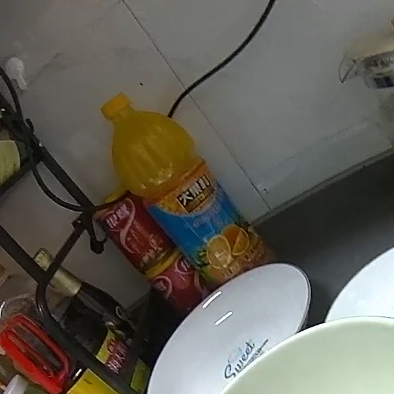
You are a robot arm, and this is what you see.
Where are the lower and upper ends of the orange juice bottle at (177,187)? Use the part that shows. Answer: (247,278) and (110,98)
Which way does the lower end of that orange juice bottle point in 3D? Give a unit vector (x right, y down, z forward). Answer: [0.61, 0.78, 0.12]
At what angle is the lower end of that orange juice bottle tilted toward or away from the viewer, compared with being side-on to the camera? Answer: 5° away
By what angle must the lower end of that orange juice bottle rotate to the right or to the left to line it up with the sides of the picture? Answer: Turn it 37° left
